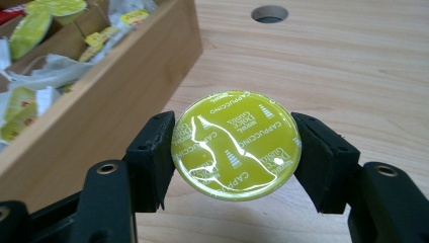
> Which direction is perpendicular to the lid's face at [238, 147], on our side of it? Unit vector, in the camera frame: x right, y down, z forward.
(-0.12, -0.58, -0.80)
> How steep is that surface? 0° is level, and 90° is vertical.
1 deg.
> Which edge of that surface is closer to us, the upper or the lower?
The lower edge.
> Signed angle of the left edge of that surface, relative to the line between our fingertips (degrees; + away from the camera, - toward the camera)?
7
